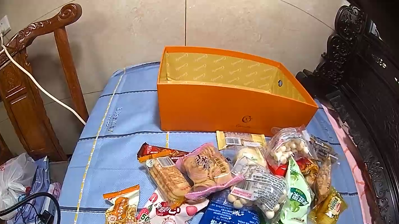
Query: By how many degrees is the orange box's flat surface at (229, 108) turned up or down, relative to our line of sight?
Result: 39 degrees down
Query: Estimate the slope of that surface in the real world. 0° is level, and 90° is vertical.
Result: 89 degrees
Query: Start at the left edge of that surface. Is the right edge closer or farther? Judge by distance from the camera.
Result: farther
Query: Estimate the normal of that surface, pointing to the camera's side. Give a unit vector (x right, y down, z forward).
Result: [0.08, 0.63, -0.77]
